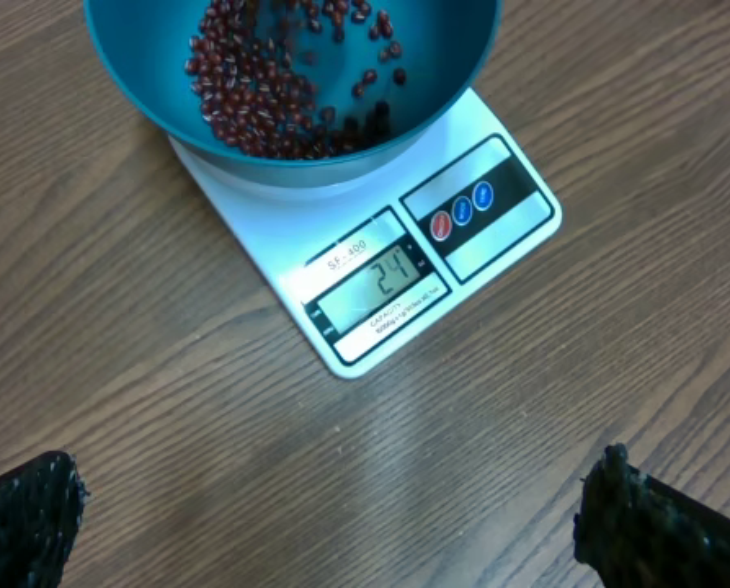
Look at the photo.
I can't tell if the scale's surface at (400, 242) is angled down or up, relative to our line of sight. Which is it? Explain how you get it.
Normal (right, down, forward): x=0.13, y=-0.11, z=-0.99
Result: Up
